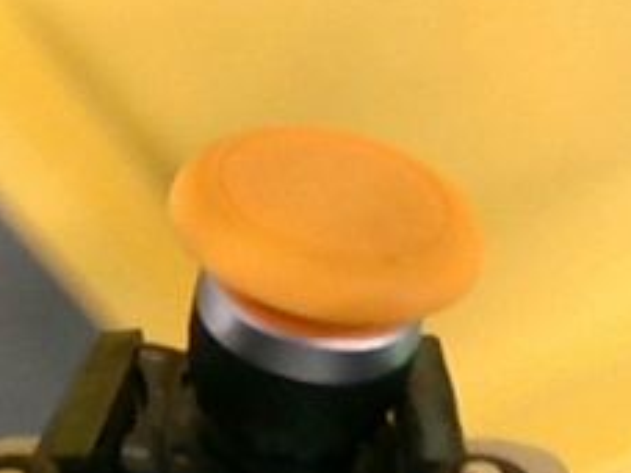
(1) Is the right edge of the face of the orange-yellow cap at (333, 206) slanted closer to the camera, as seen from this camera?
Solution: No.
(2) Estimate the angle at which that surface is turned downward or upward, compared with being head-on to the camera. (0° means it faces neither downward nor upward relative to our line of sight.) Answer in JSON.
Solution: {"direction": "up", "degrees": 54}
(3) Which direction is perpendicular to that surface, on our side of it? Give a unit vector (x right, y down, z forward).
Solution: (0.16, -0.78, -0.60)
